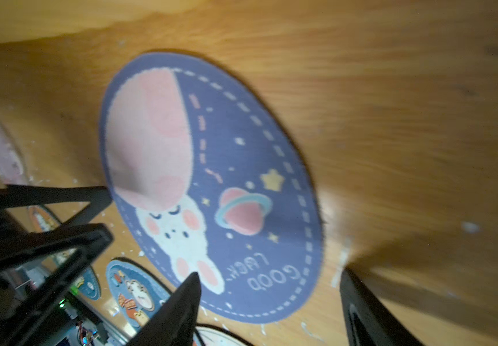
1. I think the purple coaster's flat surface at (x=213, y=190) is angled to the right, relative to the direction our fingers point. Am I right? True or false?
False.
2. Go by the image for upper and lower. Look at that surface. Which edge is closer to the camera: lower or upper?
Upper.
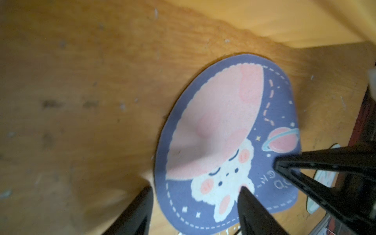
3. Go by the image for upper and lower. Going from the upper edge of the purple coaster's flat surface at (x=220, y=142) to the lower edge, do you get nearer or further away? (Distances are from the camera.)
Further away.
